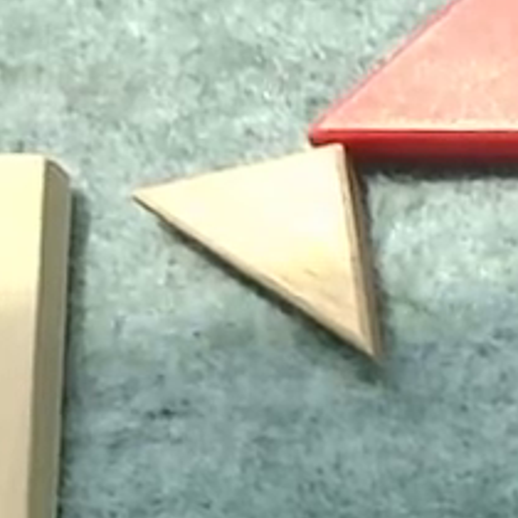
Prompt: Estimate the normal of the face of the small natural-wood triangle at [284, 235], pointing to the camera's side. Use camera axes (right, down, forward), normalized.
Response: x=-0.36, y=-0.35, z=-0.87

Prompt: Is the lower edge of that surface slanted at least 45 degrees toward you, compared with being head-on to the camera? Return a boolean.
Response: false

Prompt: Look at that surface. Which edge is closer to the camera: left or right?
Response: the right edge

